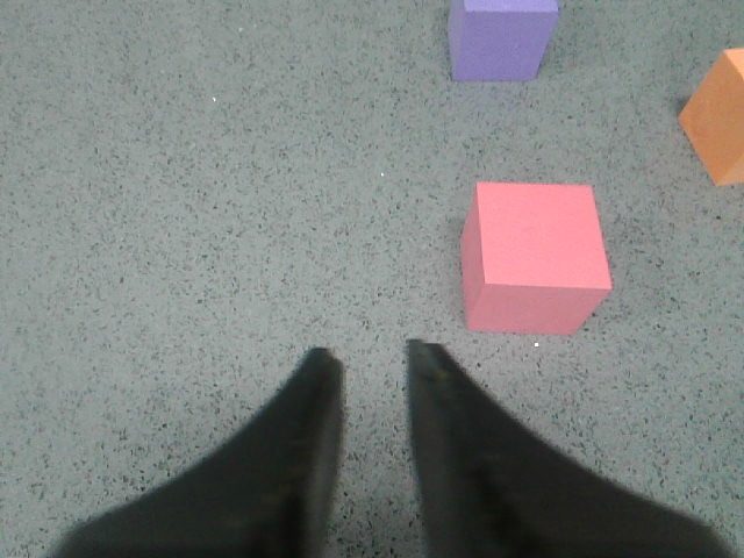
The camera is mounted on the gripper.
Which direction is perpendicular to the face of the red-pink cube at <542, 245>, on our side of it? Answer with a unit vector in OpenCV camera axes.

x=0.01, y=-0.45, z=-0.89

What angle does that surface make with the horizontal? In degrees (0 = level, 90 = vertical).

1°.

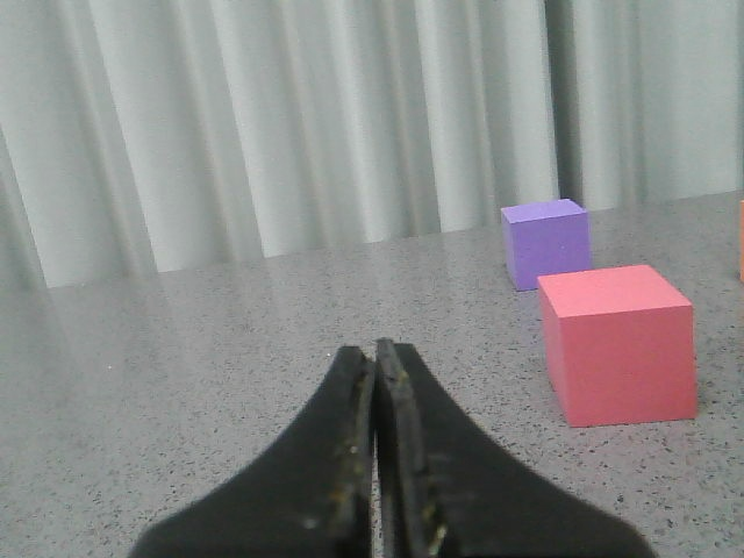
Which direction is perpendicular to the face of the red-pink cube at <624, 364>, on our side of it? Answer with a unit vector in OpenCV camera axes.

x=-0.12, y=0.33, z=-0.94

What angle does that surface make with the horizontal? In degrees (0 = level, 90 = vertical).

90°.

